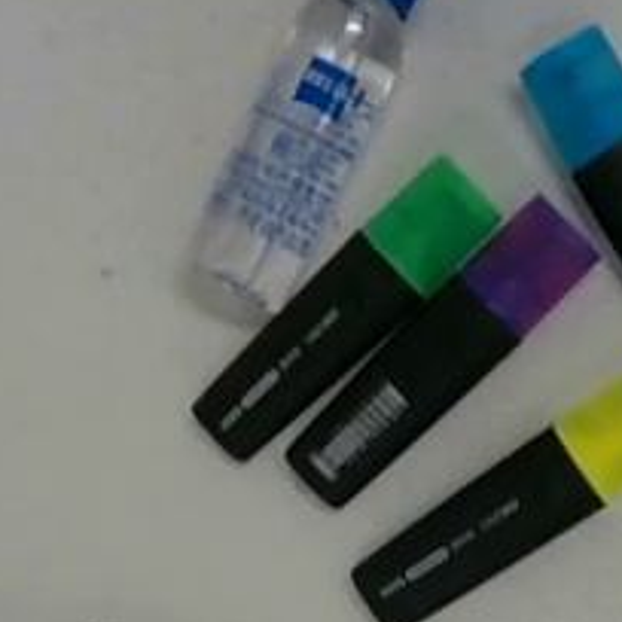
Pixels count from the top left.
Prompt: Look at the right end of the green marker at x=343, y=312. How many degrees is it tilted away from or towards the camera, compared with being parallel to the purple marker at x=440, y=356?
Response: 0°

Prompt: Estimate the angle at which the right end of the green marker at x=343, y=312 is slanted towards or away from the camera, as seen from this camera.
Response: 7° towards

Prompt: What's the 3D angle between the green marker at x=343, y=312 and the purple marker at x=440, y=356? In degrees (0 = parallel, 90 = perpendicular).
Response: 1°

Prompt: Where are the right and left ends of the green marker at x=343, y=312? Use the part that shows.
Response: x=474, y=185 and x=214, y=437

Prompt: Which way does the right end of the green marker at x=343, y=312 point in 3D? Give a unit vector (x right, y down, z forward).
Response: [0.71, -0.69, -0.14]

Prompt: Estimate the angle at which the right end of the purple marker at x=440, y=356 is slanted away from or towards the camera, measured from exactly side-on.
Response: 5° towards

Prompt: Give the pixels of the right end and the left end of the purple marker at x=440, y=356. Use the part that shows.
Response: x=574, y=223 and x=308, y=485

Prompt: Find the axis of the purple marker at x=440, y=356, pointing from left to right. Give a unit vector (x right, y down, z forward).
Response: [0.69, -0.71, -0.14]

